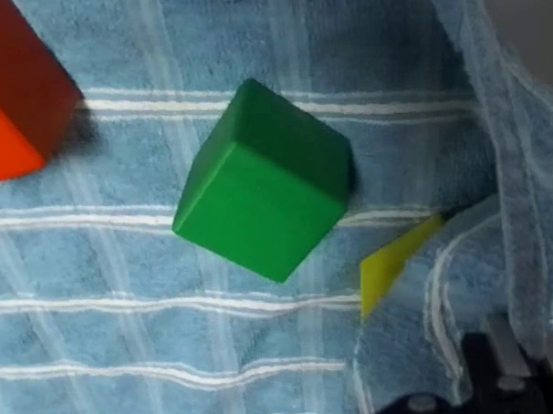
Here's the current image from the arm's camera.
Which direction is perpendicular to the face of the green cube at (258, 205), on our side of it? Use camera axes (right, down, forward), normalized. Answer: (-0.06, 0.61, -0.79)
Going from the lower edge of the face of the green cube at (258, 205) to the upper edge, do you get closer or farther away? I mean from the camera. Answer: Closer.
